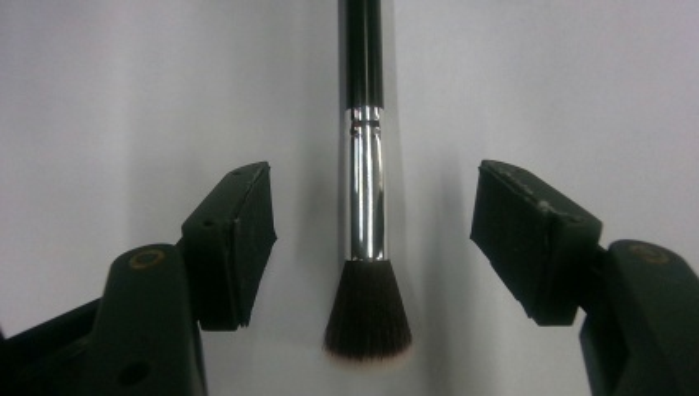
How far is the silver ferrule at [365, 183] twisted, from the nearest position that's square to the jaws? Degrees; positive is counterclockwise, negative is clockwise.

0

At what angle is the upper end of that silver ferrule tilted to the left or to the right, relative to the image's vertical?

0°.

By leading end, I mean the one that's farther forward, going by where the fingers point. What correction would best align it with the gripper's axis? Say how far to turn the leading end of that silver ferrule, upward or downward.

Turn it downward by 64°.

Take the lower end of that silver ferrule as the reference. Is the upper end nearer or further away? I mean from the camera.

Further away.

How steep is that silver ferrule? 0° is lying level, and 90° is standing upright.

5°.

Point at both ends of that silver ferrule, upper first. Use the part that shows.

[365, 106] and [365, 260]

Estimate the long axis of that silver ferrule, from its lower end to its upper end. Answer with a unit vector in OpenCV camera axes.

(0.01, -0.99, 0.15)

